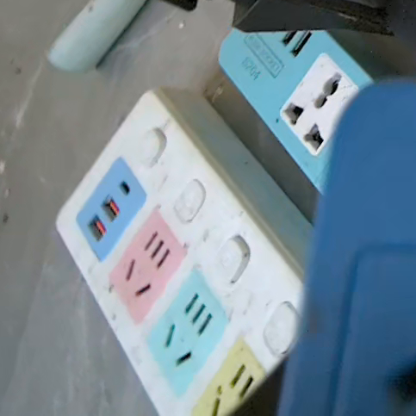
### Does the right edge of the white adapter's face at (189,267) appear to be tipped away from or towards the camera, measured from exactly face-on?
Towards

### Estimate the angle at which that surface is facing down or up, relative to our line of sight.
2 deg up

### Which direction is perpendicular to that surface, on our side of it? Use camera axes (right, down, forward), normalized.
(-0.76, -0.07, -0.65)

